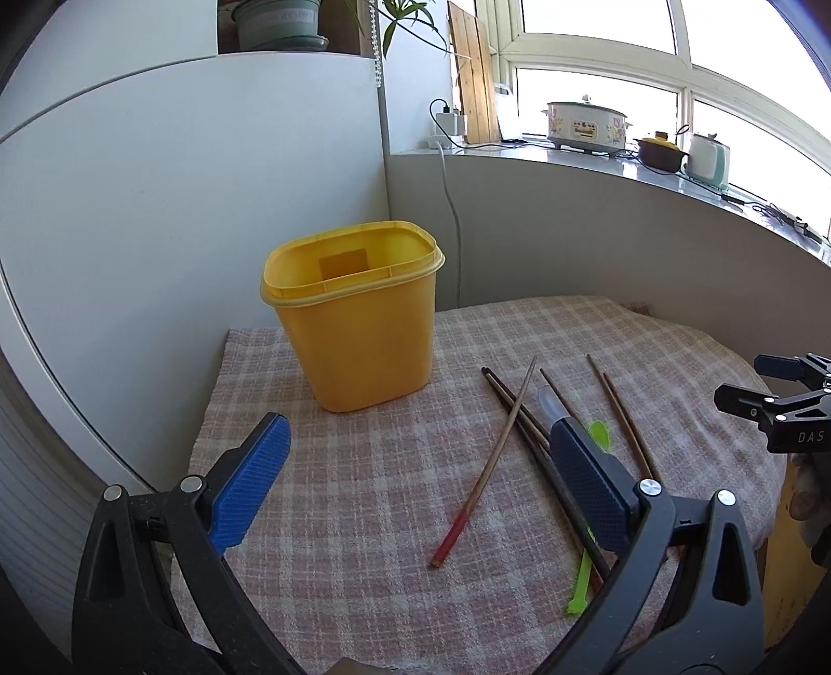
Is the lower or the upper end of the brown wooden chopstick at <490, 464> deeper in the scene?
Upper
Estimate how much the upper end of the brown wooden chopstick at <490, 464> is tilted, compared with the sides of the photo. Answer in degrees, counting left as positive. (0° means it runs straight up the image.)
-26
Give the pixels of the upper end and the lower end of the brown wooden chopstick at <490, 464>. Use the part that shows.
<536, 356> and <433, 567>
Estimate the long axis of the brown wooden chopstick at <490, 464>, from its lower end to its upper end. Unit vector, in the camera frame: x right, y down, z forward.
(0.50, -0.58, 0.65)
